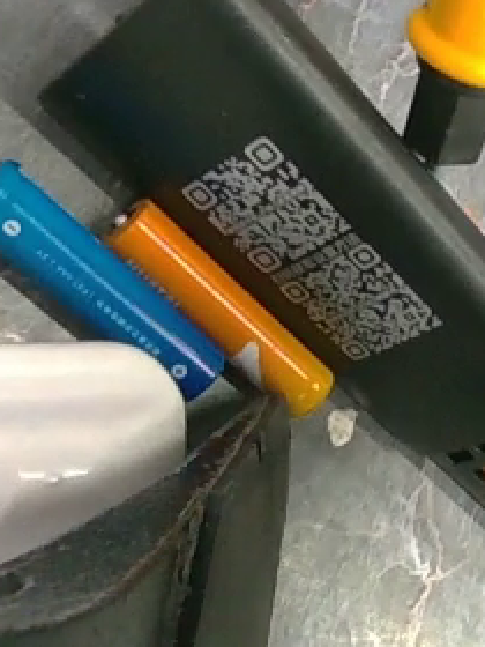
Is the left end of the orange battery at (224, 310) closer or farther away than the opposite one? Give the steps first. Ends: left (126, 213); right (319, 404)
Axis, right to left (right, down, forward): [-0.67, -0.67, -0.31]
Result: Closer
